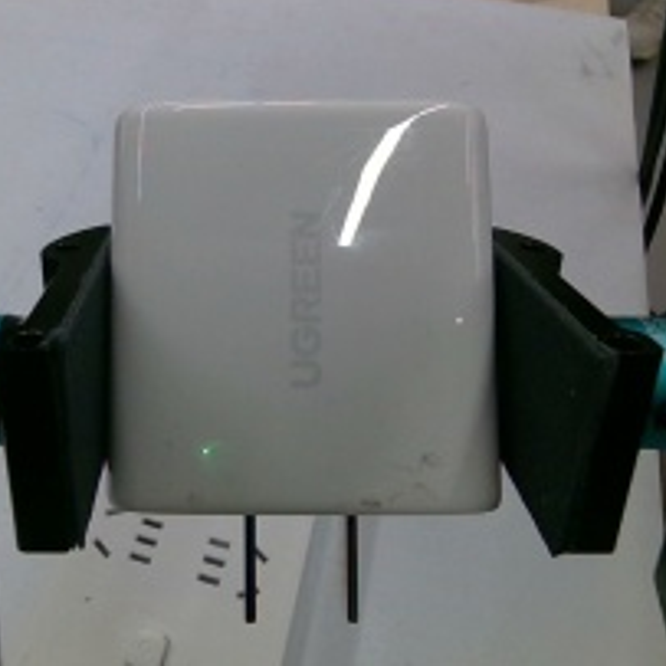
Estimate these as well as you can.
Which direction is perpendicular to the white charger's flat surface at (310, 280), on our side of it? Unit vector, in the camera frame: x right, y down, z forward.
(0.10, 0.09, -0.99)
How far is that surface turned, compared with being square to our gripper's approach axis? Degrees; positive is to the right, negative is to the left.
-3
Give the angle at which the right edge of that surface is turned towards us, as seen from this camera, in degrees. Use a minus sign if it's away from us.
-4
